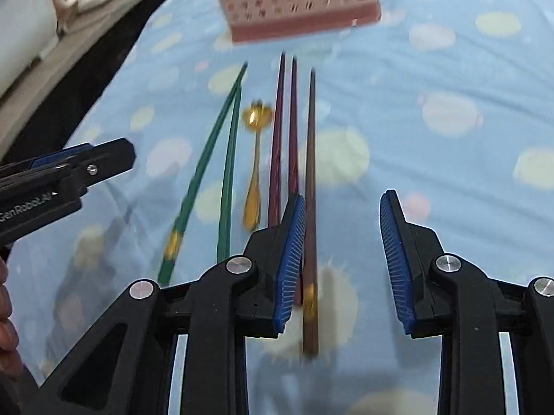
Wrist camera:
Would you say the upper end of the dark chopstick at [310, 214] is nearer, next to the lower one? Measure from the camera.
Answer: No.
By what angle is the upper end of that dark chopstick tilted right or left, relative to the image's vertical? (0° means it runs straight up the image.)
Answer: 0 deg.
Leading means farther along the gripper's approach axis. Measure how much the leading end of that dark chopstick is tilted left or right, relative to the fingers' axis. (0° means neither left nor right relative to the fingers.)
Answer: 3 deg left.
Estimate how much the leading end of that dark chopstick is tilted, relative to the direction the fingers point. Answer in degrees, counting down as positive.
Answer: -29
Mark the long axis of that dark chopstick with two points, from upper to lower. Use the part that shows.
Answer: [313, 68] and [311, 357]
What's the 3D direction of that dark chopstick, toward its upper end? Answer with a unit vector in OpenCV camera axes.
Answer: [0.07, -0.86, 0.51]
